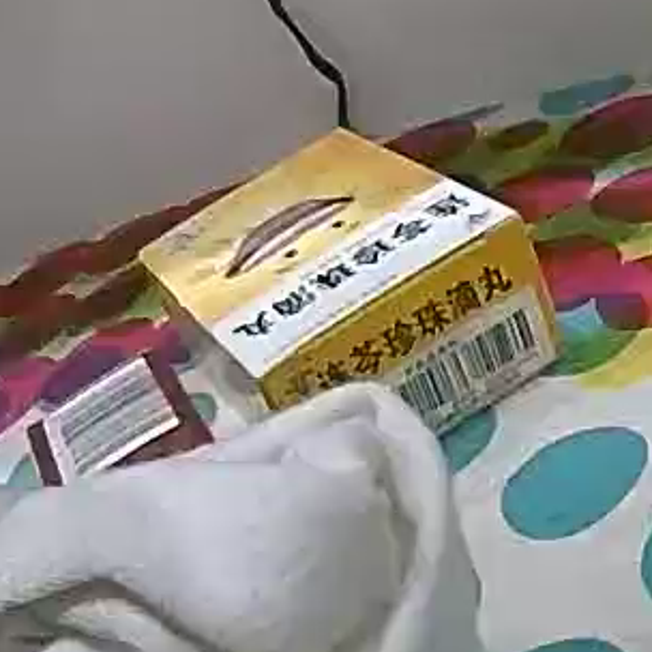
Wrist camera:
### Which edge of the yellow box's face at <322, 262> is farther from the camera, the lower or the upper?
upper

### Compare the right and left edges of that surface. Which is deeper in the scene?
left

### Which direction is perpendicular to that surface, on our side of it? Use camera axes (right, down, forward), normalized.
(-0.41, -0.80, -0.44)

